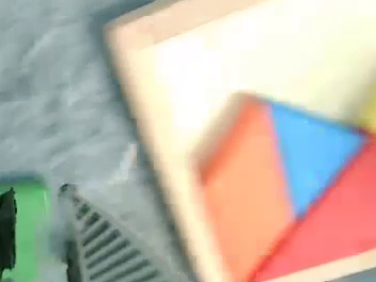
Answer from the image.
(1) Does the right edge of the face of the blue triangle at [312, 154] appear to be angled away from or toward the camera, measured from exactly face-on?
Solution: away from the camera
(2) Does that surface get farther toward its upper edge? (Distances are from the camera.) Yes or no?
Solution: no
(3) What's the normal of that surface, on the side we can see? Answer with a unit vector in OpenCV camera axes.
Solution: (0.23, 0.48, -0.84)
